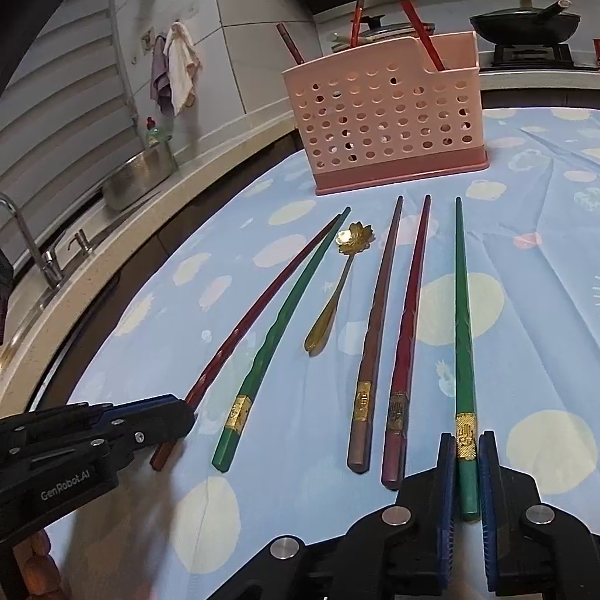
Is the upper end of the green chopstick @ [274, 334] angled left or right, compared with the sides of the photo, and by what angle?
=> right by 27 degrees
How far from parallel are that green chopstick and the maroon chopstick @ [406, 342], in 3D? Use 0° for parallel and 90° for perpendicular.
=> 3 degrees
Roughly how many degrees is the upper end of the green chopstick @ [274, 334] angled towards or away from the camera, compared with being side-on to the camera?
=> away by 44 degrees
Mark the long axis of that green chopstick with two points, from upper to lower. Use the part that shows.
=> [349, 207] and [218, 470]
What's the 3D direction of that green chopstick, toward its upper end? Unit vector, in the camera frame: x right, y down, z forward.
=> x=0.35, y=-0.64, z=0.69
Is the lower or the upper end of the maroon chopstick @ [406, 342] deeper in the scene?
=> upper
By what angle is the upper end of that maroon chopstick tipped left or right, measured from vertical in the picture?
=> right by 7 degrees
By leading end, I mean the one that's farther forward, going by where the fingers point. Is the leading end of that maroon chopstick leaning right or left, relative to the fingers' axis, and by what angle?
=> left by 2 degrees
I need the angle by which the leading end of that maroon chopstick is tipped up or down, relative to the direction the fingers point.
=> up by 34 degrees
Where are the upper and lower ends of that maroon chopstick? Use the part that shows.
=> [428, 195] and [391, 489]
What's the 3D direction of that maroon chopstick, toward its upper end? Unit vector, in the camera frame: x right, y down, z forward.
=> x=0.30, y=-0.64, z=0.71
